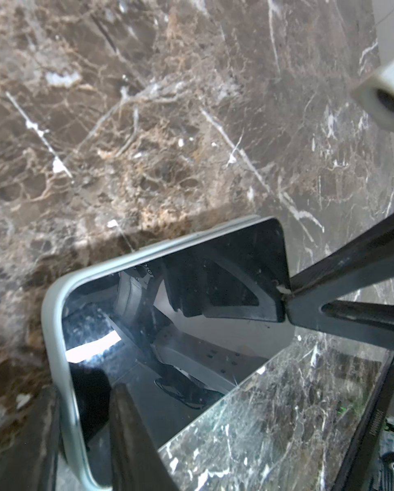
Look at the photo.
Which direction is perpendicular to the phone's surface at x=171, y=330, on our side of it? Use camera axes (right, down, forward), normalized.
x=0.78, y=-0.06, z=-0.62

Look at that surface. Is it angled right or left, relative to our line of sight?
right

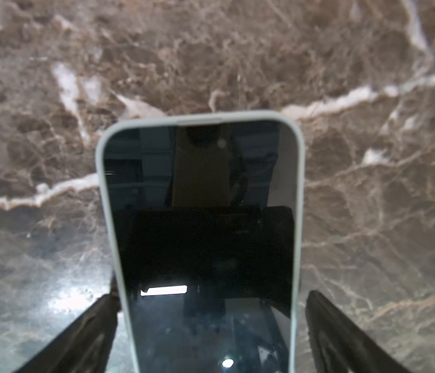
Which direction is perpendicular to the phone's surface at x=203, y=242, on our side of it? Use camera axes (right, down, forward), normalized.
x=0.08, y=0.23, z=-0.97

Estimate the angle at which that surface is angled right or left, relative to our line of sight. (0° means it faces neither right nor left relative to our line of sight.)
right by 1 degree

